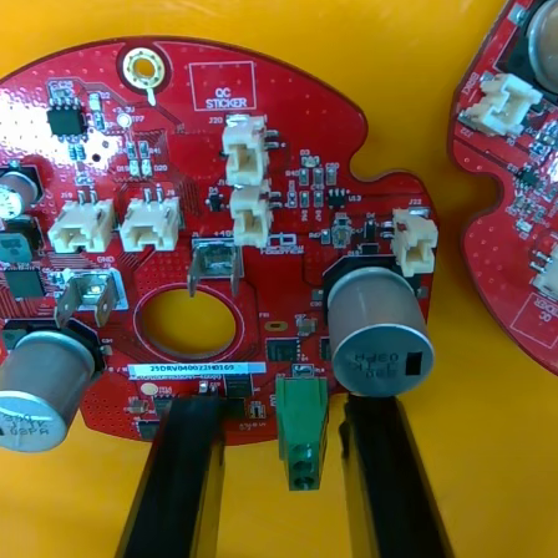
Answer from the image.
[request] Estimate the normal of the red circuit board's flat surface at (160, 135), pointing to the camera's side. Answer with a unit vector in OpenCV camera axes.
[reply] [-0.01, 0.64, -0.77]
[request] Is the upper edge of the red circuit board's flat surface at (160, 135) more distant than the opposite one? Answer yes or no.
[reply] No
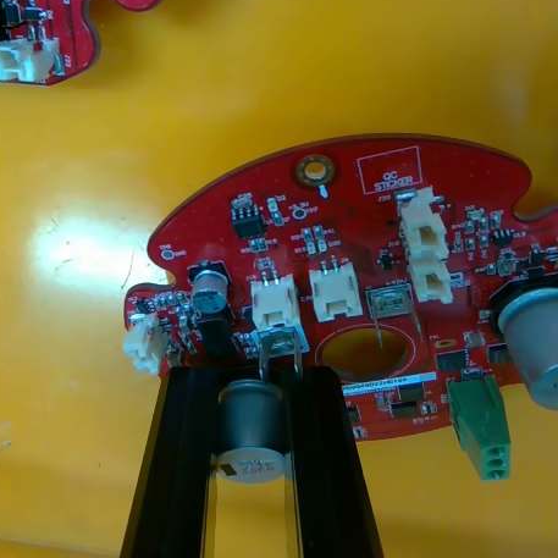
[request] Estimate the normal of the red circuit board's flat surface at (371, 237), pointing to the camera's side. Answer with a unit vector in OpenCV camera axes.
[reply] [-0.03, 0.75, -0.66]
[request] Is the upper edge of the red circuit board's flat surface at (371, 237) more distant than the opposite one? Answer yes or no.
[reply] No
